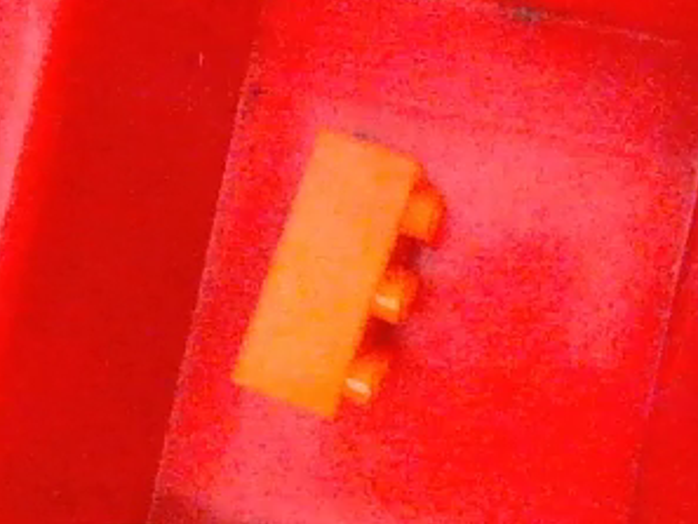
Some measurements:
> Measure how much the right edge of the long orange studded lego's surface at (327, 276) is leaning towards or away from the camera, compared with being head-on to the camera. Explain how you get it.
Normal (right, down, forward): [-0.15, -0.05, -0.99]
Result: 10 degrees towards the camera
